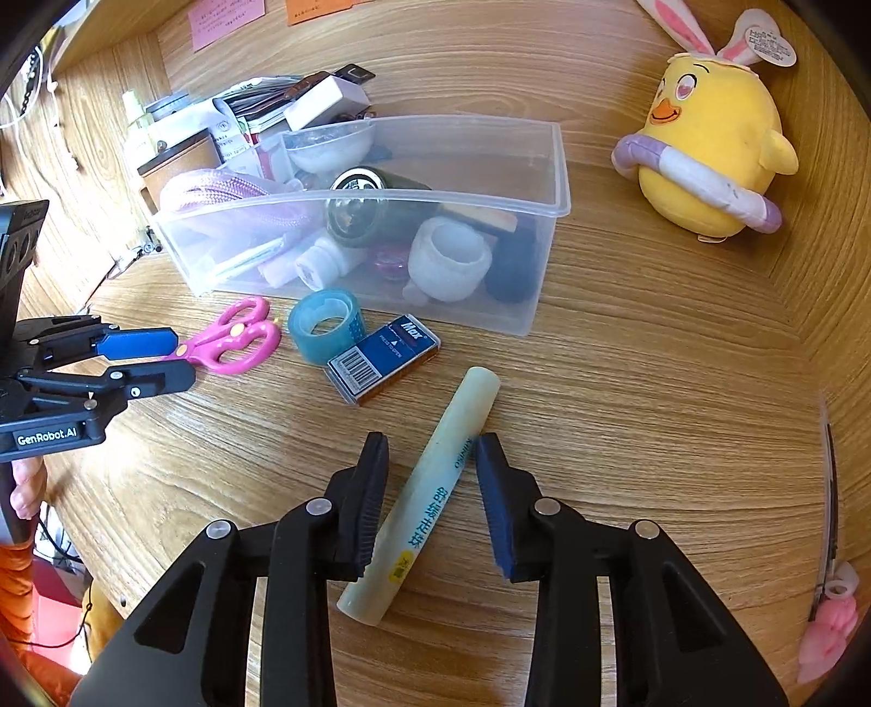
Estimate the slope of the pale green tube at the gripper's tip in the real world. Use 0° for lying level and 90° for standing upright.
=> 1°
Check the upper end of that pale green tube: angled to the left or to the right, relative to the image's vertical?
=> to the right
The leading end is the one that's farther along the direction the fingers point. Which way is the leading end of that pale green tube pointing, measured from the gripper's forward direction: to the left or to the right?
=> to the right
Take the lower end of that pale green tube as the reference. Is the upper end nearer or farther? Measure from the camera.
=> farther
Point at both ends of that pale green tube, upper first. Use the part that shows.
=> (486, 368) and (359, 621)
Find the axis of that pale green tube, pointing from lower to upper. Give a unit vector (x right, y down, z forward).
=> [0.41, -0.72, 0.55]
